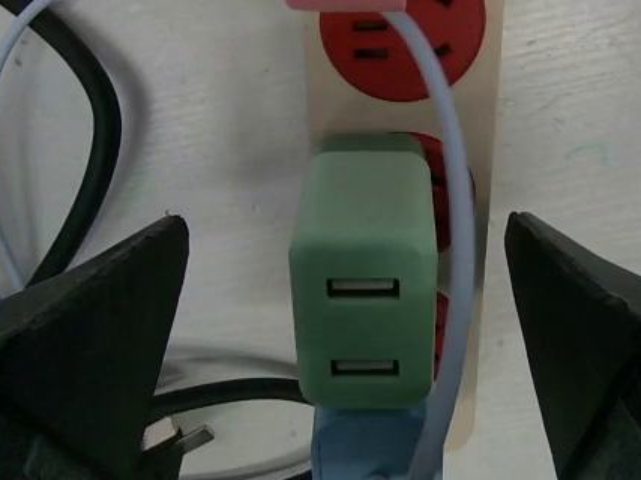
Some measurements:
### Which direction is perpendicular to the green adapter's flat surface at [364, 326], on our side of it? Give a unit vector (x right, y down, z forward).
[-0.08, 0.52, -0.85]

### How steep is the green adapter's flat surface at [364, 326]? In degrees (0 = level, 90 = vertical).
2 degrees

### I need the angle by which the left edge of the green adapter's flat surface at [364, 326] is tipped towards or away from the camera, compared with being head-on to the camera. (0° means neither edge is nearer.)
1 degree away

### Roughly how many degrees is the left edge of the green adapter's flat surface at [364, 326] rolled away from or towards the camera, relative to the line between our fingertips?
0 degrees

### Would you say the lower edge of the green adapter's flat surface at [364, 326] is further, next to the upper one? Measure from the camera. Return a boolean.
true

